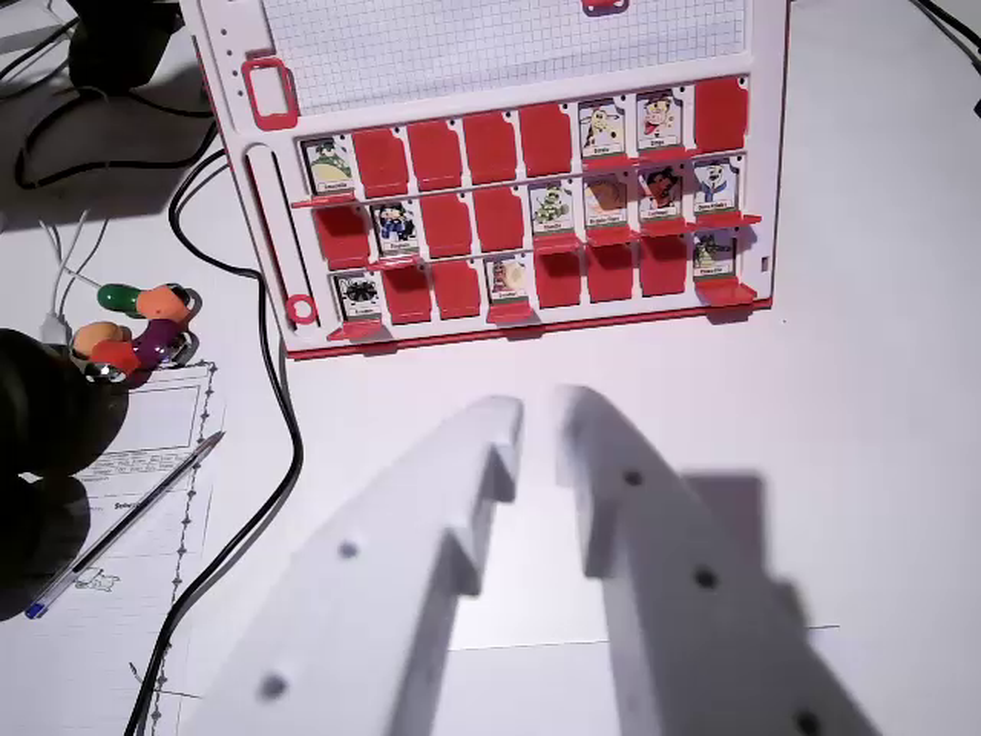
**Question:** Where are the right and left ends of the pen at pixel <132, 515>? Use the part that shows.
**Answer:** <223, 431> and <27, 616>

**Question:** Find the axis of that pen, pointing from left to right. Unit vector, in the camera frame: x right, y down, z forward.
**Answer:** [0.68, -0.71, 0.20]

